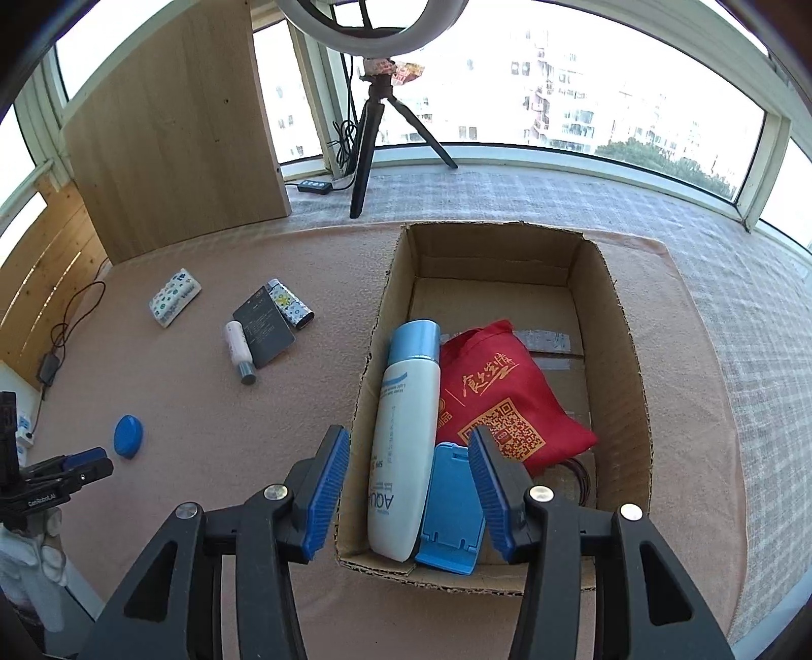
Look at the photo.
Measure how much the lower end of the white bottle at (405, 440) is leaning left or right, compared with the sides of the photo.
left by 7 degrees
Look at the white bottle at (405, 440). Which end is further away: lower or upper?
upper
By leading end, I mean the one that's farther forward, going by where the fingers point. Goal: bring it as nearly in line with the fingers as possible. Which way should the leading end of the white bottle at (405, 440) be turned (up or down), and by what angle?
turn it down by 48 degrees
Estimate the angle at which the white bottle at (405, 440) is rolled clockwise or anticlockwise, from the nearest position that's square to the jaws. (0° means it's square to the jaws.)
clockwise by 8 degrees
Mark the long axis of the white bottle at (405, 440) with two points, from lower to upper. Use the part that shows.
(391, 560) and (418, 319)
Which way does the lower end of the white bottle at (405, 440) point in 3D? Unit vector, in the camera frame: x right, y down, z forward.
(-0.11, 0.85, -0.51)
